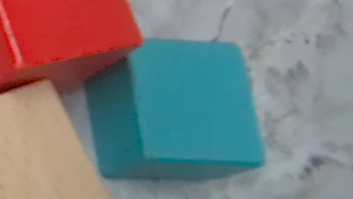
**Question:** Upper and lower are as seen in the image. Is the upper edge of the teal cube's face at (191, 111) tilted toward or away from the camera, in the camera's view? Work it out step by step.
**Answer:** Normal (right, down, forward): x=0.66, y=-0.34, z=-0.67
Result: away

